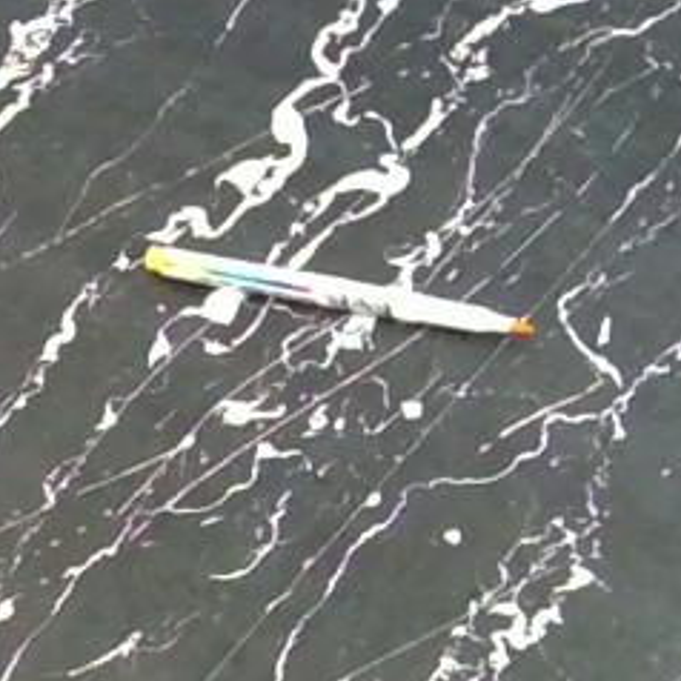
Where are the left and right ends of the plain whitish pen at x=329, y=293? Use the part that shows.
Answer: x=143, y=257 and x=534, y=332
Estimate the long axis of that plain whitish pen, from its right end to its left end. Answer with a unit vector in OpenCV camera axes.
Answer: (-0.96, -0.23, 0.16)
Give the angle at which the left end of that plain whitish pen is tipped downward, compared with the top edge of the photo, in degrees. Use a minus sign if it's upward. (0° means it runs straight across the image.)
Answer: -11
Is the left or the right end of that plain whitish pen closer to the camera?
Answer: right
